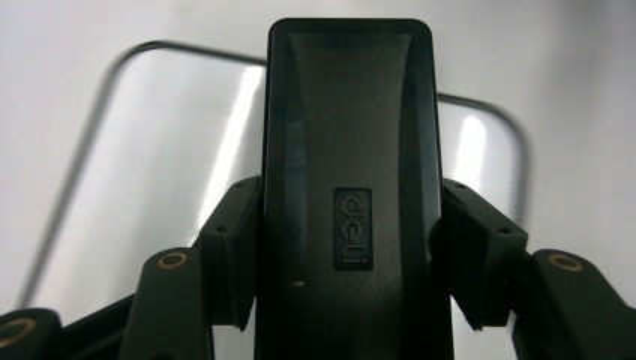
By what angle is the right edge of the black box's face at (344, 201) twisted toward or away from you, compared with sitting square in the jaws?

Away from me by 1 degree

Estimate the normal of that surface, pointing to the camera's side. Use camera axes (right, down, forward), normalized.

(0.01, -0.20, -0.98)

